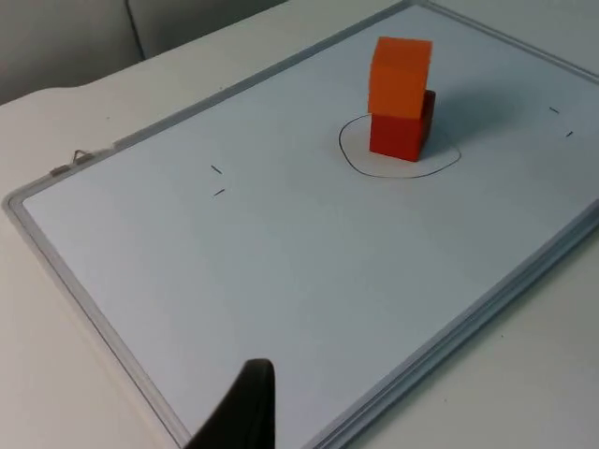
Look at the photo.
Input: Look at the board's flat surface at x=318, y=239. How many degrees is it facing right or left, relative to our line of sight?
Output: 2° left.
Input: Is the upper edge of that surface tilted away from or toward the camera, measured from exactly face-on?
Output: Away.
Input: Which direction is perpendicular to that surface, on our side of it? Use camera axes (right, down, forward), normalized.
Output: x=-0.05, y=-0.68, z=-0.73
